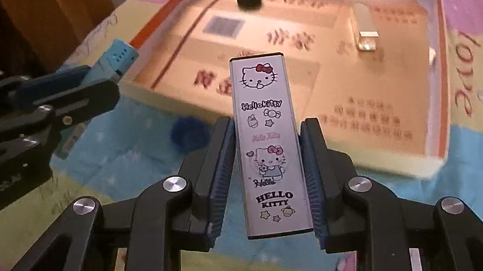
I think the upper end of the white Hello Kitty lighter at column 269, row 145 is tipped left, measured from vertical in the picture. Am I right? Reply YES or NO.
YES

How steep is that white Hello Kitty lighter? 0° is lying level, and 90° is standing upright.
12°

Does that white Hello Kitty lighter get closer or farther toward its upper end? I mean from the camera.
farther

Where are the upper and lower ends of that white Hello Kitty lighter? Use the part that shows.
column 256, row 55 and column 282, row 235

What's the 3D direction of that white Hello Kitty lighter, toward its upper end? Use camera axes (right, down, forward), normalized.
[-0.09, -0.94, 0.33]

